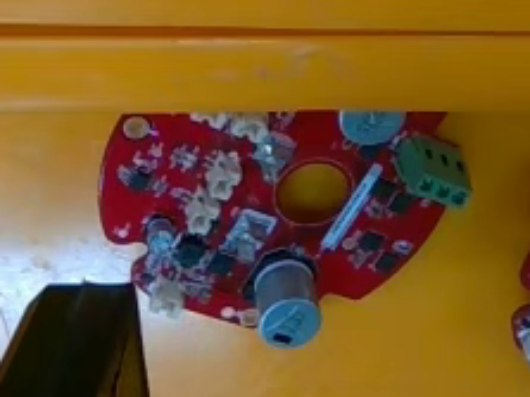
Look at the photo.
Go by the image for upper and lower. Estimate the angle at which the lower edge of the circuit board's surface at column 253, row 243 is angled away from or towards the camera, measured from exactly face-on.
Away by 42°.
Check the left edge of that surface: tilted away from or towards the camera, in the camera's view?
Towards.
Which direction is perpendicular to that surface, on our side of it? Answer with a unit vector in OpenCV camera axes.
[0.12, 0.63, -0.77]
